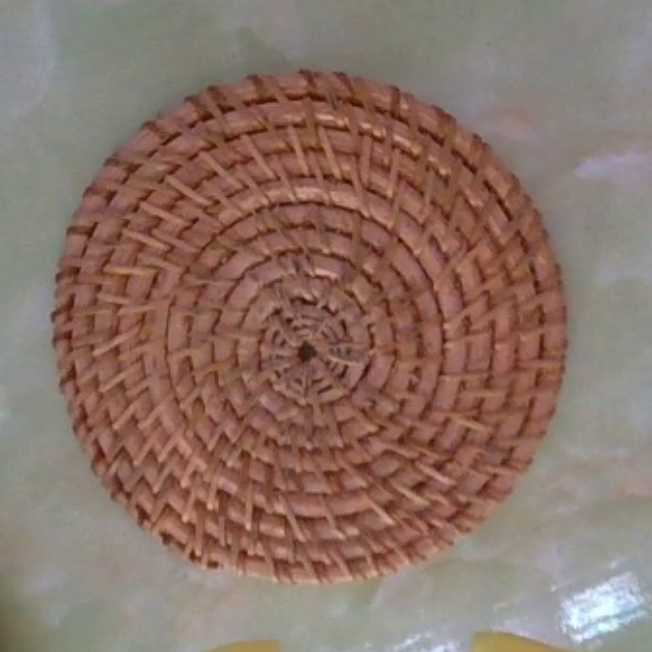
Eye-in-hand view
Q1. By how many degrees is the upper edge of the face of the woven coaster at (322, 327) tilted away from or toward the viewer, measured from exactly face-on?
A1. 6 degrees toward.

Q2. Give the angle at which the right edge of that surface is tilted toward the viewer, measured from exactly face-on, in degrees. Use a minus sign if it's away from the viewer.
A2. 4

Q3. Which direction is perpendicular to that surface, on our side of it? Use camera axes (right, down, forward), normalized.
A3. (-0.07, 0.09, -0.99)

